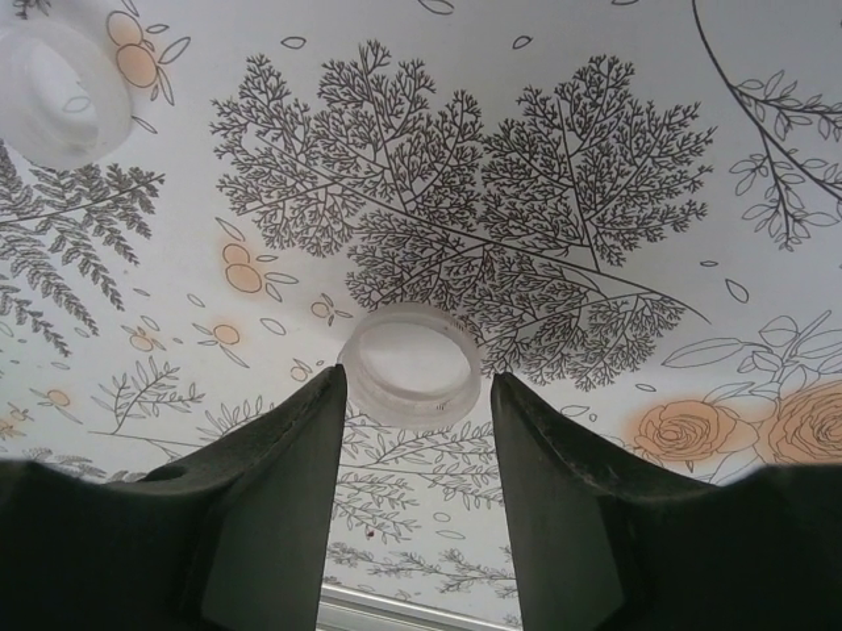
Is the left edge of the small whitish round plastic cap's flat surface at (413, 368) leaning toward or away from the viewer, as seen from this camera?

away

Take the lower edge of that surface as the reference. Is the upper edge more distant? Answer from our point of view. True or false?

false

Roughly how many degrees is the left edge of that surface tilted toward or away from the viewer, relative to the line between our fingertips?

9° away

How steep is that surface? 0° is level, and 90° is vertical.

3°

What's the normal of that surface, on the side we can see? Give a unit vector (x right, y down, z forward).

[-0.16, 0.50, -0.85]

